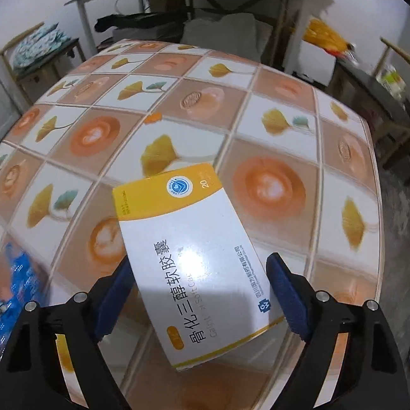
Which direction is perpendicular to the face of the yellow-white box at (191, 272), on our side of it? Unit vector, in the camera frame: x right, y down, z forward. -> (0.10, -0.47, -0.88)
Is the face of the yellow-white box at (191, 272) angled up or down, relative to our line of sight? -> Up
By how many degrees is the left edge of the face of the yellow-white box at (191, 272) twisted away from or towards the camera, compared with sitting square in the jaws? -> Towards the camera by 4 deg
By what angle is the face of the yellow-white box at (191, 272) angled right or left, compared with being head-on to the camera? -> Right by 2 deg
